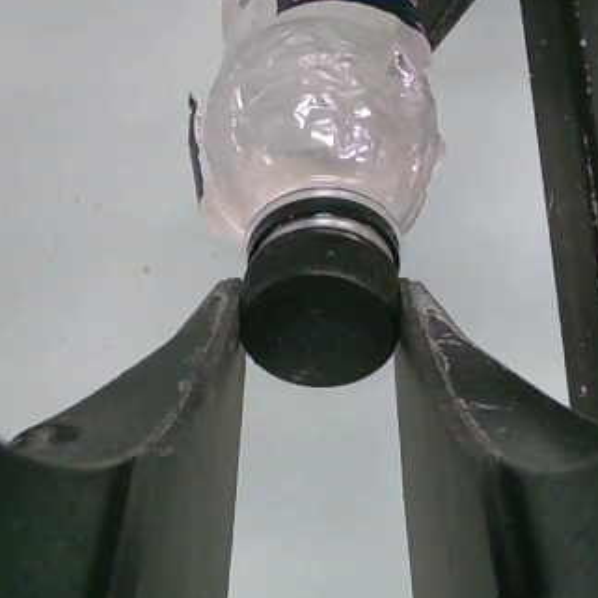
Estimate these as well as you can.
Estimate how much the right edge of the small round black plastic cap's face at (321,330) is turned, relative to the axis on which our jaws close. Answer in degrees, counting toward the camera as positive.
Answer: 2
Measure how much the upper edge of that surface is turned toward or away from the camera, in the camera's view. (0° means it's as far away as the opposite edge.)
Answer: toward by 40°
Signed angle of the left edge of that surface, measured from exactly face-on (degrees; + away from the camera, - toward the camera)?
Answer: 3
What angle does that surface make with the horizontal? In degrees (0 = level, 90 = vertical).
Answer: 47°
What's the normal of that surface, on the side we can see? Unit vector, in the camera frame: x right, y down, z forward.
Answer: [-0.07, 0.61, -0.79]
